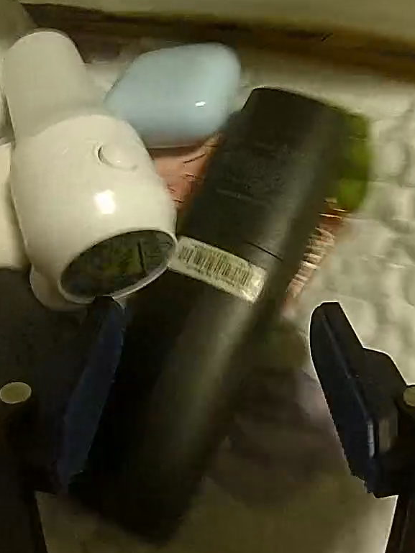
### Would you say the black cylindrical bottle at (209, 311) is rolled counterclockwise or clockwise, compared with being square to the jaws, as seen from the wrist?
CW.

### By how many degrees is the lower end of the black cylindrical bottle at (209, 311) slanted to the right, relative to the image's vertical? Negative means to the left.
-22

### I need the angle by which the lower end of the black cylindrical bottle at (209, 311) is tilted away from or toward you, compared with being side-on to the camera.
Toward by 11°.

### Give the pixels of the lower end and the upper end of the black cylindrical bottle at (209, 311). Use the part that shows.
(118, 525) and (294, 91)

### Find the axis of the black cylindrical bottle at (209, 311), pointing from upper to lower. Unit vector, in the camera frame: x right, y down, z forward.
[-0.37, 0.91, -0.21]

